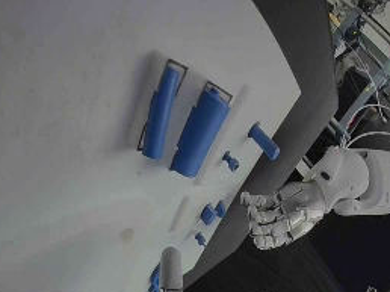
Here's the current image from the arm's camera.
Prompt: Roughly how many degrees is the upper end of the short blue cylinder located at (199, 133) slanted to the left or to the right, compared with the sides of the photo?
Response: 25° right

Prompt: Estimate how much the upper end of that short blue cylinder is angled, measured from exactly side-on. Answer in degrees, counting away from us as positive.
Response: -14

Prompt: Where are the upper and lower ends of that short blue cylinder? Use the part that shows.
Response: (219, 92) and (181, 174)

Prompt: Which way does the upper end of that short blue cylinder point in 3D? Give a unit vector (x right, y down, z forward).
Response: x=0.46, y=-0.84, z=-0.29

